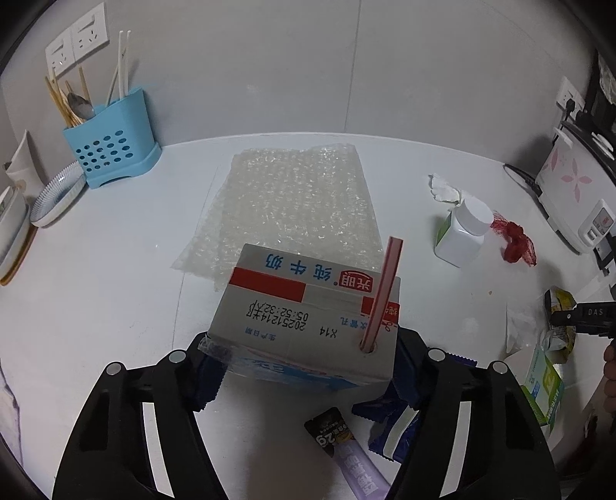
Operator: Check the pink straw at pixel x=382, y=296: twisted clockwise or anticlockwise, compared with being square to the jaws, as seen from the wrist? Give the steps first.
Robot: Ends: upper x=397, y=238; lower x=365, y=352
Axis, lower to upper (right, down, forward): (0.15, -0.96, -0.23)
Fingers: (-0.02, -0.25, 0.97)
Result: clockwise
